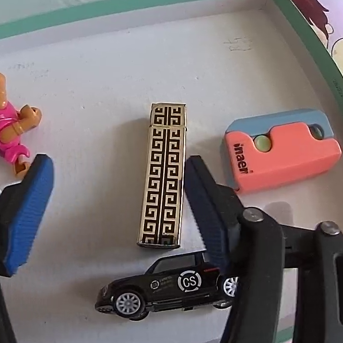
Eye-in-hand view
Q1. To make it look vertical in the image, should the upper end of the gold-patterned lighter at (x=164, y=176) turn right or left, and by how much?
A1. Turn it 5° left

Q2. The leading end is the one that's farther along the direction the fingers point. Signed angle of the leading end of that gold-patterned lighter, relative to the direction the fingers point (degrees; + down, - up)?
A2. -41

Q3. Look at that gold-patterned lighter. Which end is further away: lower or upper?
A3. Upper

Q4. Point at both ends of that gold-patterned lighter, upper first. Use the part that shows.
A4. (x=169, y=102) and (x=156, y=248)

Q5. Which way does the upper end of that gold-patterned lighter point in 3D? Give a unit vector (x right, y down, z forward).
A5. (0.06, -0.95, 0.31)

